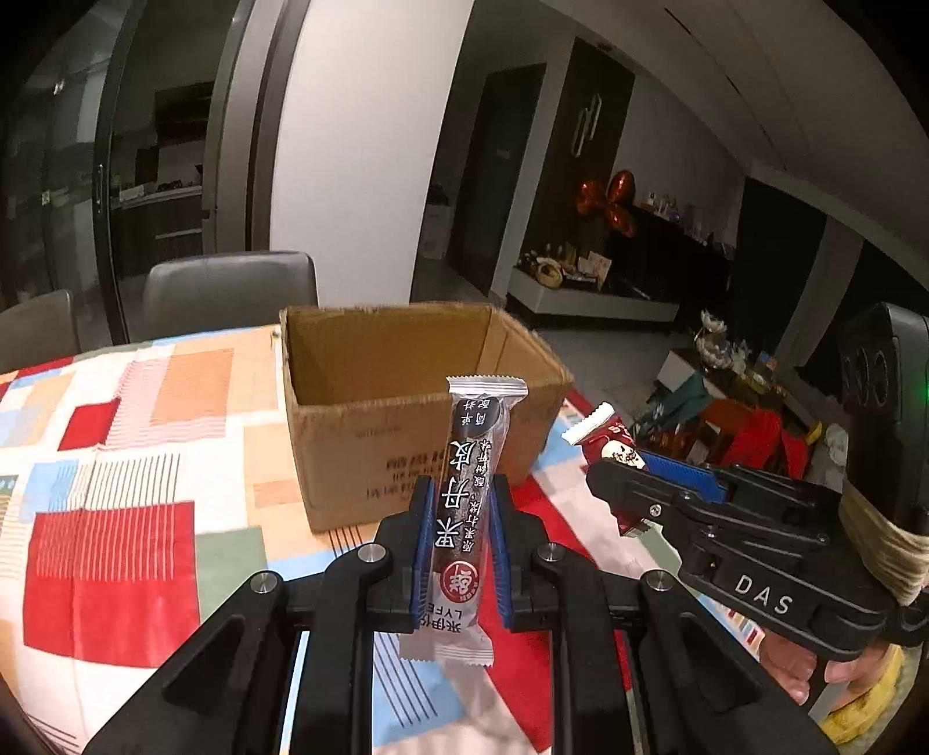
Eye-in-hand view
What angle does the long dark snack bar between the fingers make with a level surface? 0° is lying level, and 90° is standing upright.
34 deg

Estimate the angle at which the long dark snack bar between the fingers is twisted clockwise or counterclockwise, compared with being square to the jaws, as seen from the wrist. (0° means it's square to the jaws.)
10 deg clockwise

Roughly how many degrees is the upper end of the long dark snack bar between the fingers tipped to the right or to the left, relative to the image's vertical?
9 deg to the right

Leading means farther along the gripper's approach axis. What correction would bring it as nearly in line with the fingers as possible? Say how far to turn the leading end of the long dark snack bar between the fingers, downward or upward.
turn it 55 deg downward

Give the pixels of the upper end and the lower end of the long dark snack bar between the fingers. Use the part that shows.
(484,373) and (441,664)

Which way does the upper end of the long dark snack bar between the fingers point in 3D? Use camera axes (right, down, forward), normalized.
(0.14, -0.91, 0.39)

